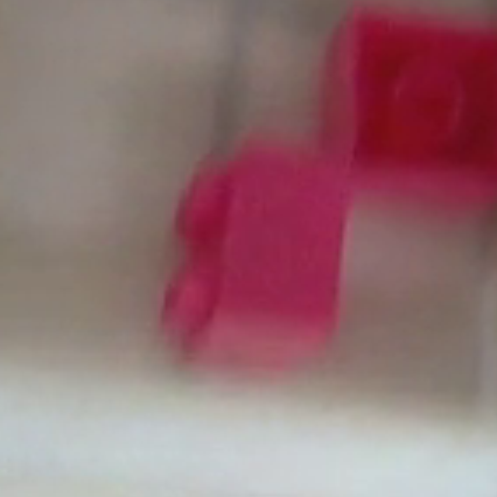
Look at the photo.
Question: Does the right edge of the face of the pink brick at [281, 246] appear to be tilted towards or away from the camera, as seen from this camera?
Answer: away from the camera

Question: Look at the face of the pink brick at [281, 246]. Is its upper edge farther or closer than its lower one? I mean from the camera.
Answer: farther

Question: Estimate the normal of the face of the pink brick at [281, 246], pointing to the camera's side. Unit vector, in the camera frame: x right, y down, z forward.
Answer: x=0.19, y=-0.23, z=-0.96

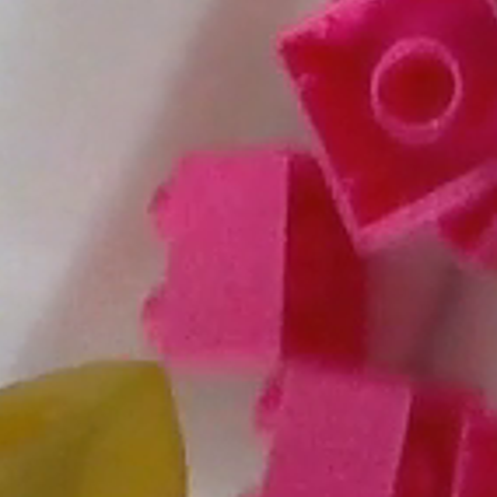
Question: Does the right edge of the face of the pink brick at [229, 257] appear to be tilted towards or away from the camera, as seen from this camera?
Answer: towards the camera

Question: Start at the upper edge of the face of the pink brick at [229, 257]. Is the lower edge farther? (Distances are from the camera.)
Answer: no

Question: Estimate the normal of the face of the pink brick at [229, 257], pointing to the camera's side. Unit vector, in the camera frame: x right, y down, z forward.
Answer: x=-0.51, y=-0.16, z=-0.85

